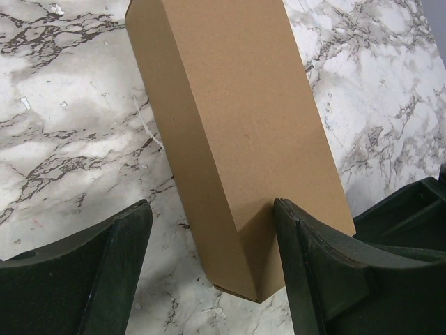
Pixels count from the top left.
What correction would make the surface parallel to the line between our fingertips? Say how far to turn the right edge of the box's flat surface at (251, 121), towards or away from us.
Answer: turn it towards us by 31 deg
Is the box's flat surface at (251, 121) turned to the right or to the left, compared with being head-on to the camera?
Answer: to the right
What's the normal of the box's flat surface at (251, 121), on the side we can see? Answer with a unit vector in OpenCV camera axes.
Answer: [0.51, -0.16, -0.84]
